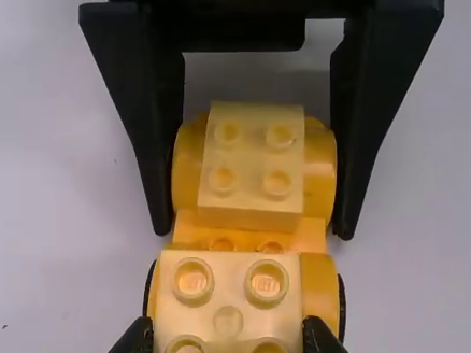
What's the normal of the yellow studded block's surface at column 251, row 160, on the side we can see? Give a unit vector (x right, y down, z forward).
x=0.01, y=-0.43, z=-0.90
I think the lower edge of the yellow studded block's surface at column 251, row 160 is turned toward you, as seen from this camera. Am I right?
yes
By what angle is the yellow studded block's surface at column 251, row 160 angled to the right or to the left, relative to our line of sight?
right by 3°
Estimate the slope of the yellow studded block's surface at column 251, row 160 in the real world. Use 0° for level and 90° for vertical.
2°
